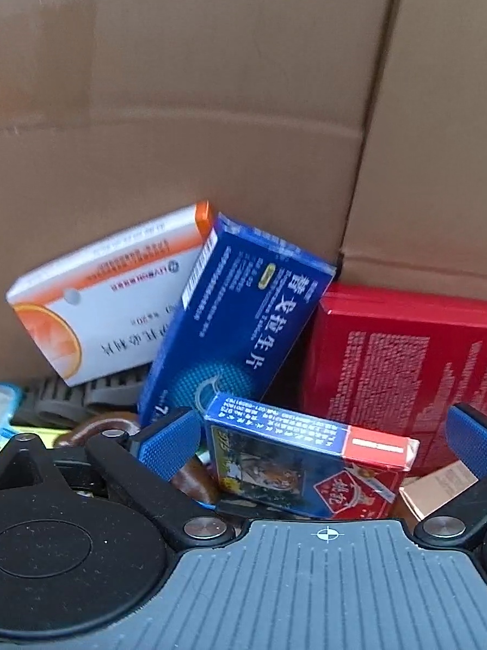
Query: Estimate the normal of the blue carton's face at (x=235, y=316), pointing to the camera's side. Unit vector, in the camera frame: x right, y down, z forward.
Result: x=0.20, y=0.51, z=-0.84
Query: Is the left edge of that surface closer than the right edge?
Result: Yep
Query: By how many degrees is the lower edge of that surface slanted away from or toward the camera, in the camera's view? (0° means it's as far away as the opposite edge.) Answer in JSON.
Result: {"direction": "away", "degrees": 30}
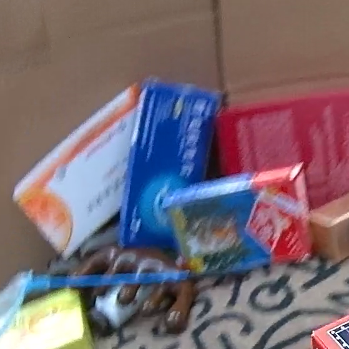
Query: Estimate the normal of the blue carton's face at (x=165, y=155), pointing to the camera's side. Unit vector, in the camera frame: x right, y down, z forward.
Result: x=0.29, y=0.13, z=-0.95
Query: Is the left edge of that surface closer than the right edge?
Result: Yep
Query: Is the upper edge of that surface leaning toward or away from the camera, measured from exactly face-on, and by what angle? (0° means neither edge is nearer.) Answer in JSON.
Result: {"direction": "toward", "degrees": 5}
